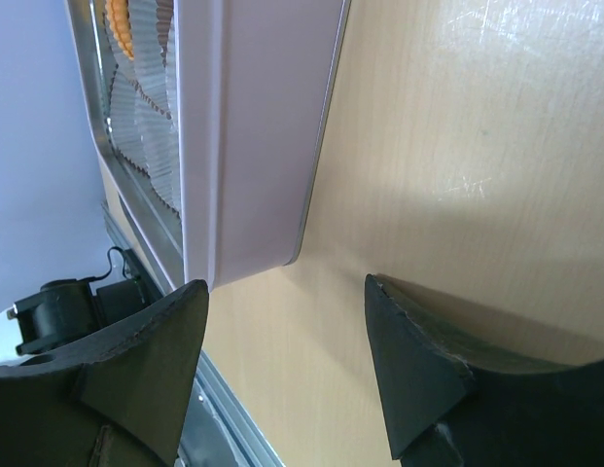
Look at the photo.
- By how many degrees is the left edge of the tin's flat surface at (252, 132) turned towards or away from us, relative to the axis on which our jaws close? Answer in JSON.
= {"direction": "towards", "degrees": 37}
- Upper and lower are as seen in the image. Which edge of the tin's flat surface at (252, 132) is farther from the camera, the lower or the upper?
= lower
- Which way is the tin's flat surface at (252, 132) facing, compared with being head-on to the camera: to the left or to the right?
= right
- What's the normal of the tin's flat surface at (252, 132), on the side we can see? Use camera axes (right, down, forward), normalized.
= x=0.60, y=0.54, z=-0.59
